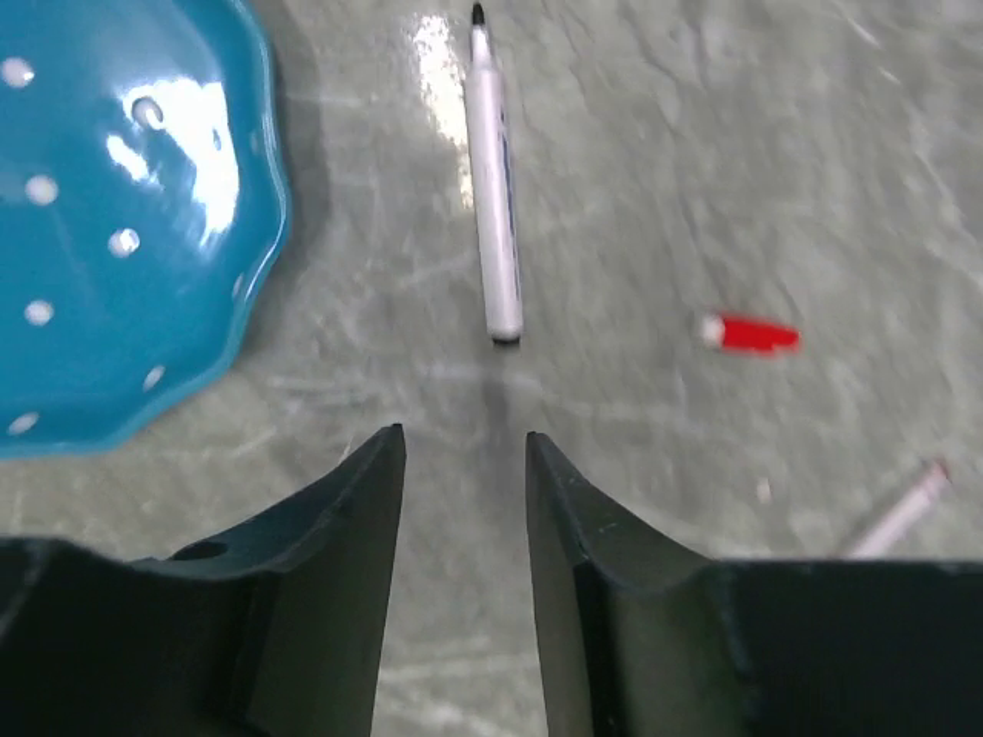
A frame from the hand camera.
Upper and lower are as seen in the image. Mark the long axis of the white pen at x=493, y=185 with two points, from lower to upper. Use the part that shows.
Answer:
x=506, y=343 and x=477, y=3
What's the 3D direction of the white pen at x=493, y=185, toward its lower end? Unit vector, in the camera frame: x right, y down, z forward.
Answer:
x=0.09, y=0.94, z=0.32
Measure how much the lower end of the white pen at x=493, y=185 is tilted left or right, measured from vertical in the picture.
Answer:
5 degrees right.
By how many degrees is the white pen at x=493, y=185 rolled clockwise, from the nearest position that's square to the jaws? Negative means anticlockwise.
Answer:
-7
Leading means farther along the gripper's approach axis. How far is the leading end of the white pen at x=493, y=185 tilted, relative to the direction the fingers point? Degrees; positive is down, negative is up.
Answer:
-59
